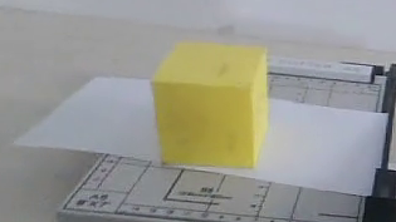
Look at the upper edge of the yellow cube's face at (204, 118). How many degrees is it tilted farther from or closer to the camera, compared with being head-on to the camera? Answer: closer by 31°
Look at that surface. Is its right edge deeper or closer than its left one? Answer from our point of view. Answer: closer
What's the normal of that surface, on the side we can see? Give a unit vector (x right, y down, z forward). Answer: (-0.23, 0.49, -0.84)
